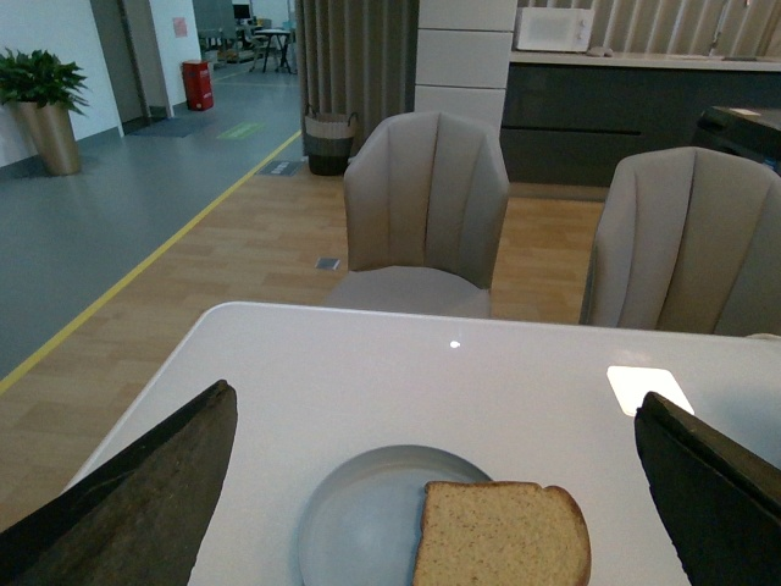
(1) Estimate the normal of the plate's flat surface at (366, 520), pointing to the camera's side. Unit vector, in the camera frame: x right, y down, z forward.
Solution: x=-0.02, y=-0.88, z=-0.47
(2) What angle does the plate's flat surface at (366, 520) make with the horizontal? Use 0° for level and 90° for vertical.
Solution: 2°
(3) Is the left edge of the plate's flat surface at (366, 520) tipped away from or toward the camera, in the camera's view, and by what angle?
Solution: away by 3°
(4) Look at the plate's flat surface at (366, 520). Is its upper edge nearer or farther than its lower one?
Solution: farther
